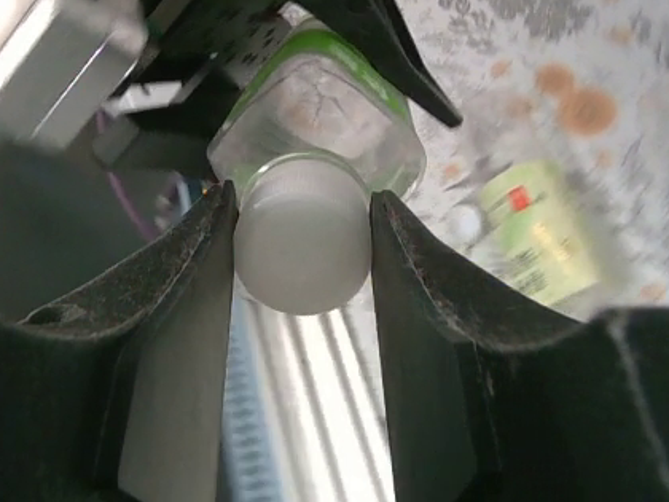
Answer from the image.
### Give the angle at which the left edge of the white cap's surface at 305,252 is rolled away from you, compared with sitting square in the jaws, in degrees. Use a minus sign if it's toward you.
-2

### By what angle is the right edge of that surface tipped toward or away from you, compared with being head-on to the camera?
1 degree away from me.

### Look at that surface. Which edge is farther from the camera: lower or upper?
The lower edge.

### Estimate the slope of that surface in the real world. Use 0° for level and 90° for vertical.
51 degrees.

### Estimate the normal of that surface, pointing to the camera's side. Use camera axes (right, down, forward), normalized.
x=0.06, y=0.43, z=-0.90

